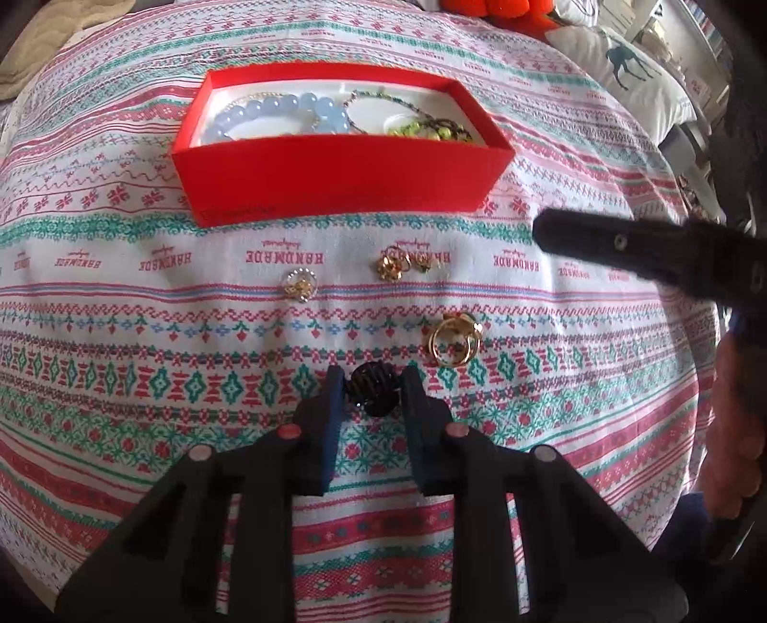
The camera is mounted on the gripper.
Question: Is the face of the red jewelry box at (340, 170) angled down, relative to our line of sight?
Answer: Yes.

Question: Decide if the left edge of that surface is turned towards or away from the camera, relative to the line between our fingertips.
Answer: Towards the camera.

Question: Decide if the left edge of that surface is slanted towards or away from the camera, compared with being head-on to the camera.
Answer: Towards the camera.

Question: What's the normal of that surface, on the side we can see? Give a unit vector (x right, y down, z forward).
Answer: x=0.22, y=0.92, z=-0.33

